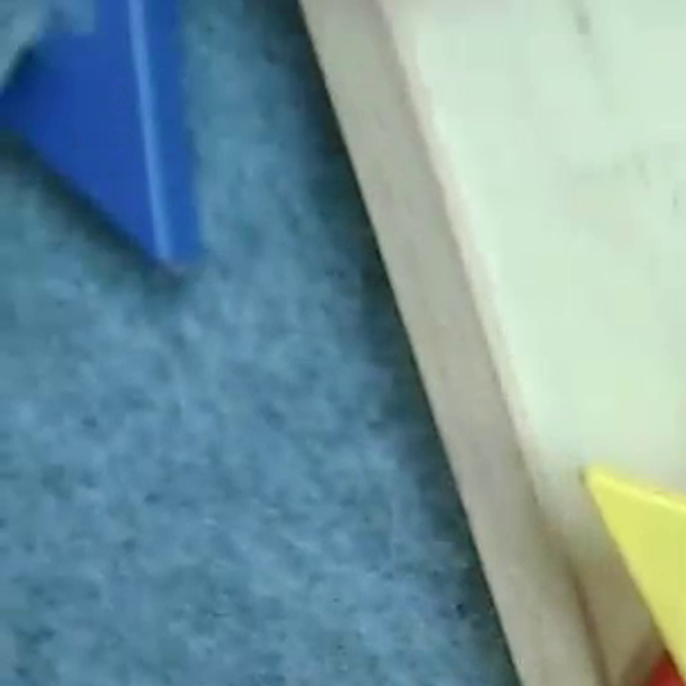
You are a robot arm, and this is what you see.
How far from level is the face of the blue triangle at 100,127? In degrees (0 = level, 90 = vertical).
3°.

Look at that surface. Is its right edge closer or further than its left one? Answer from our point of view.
Closer.

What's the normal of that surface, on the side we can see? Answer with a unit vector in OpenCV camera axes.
[-0.34, 0.07, -0.94]

